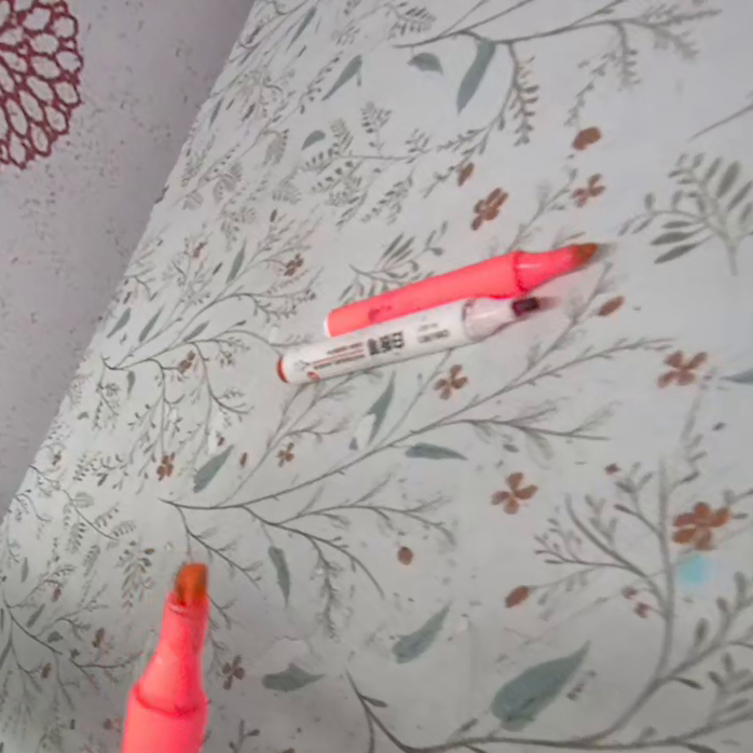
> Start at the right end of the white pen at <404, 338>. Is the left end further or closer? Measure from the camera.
further
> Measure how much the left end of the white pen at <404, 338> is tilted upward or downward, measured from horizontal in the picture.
downward by 15 degrees
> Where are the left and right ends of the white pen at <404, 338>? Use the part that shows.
<277, 372> and <546, 300>
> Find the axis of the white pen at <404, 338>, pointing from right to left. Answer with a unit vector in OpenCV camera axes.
[-0.76, 0.13, 0.64]
